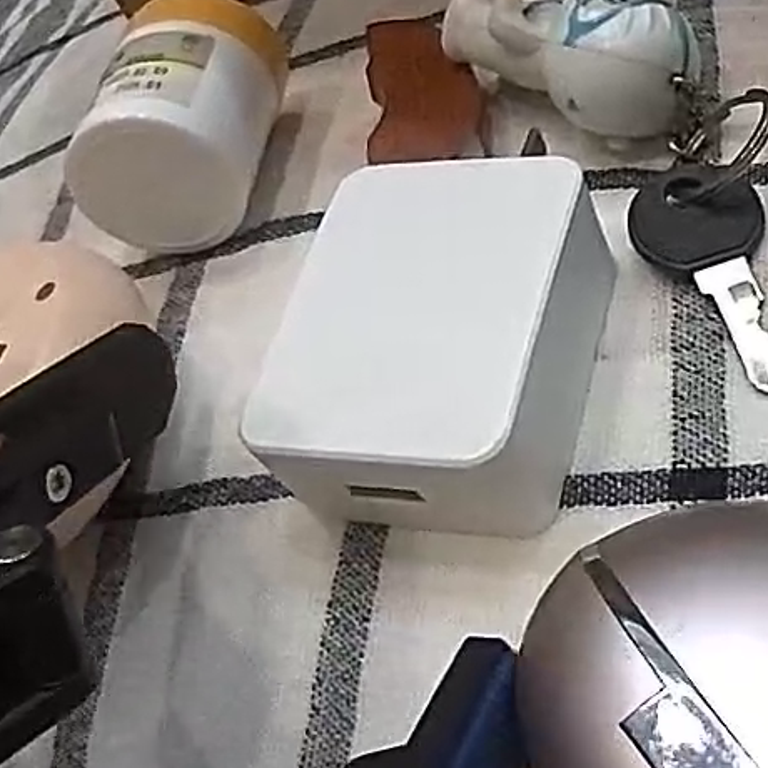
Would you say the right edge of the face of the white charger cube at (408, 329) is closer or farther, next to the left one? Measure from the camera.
Closer

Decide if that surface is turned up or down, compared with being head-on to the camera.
Up

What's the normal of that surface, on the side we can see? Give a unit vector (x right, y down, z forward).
(-0.42, -0.52, -0.75)

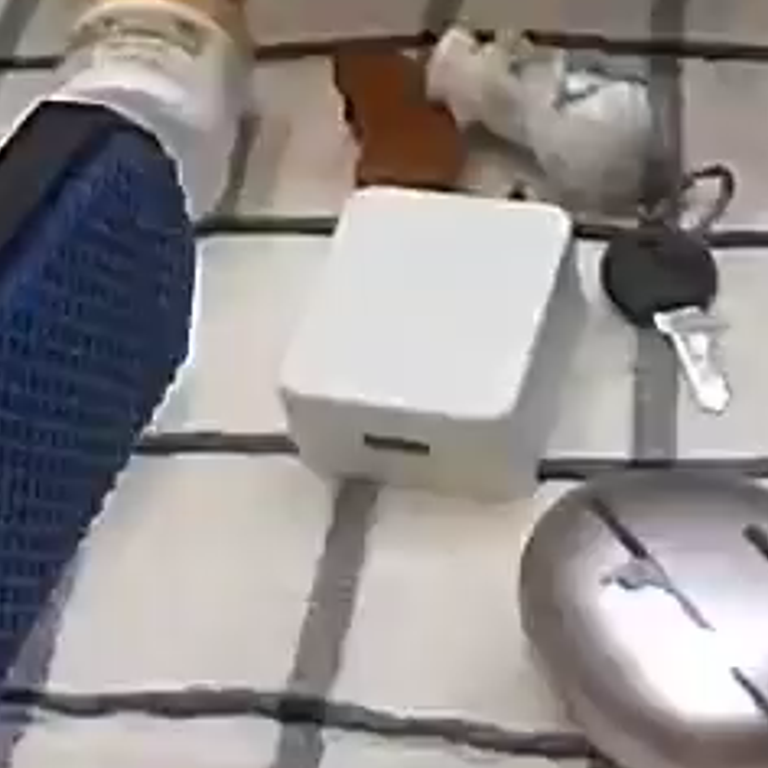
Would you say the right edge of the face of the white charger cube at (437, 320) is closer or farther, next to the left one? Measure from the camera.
Closer

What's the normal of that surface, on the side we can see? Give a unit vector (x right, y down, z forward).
(-0.18, -0.65, -0.74)

